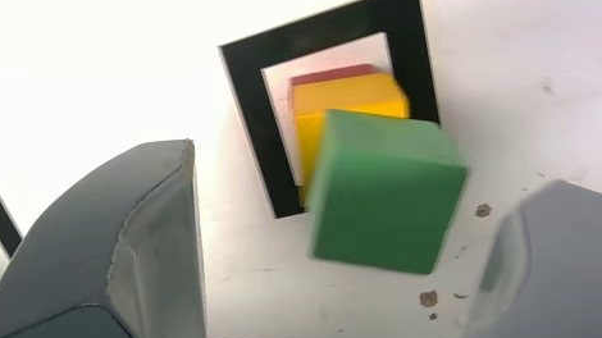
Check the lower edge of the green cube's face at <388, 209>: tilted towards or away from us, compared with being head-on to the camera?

away

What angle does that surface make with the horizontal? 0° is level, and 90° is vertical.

2 deg

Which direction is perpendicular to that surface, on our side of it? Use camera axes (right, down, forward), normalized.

(-0.02, 0.40, -0.92)

